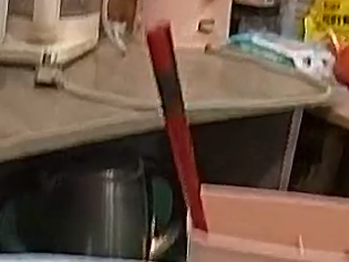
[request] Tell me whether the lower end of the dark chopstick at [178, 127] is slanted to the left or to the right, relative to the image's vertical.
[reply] right
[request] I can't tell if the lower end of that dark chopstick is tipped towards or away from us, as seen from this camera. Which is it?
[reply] away
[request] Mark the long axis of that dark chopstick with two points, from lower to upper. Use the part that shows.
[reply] [201, 232] and [155, 23]
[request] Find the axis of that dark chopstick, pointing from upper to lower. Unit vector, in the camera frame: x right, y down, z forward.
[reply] x=0.20, y=0.88, z=0.43
